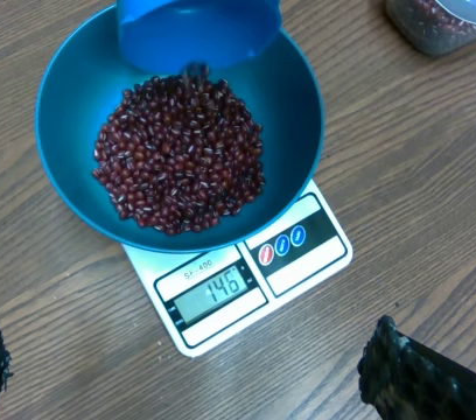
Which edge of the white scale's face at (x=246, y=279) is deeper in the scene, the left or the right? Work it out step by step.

Normal (right, down, forward): (0.19, -0.16, -0.97)
Result: the right edge

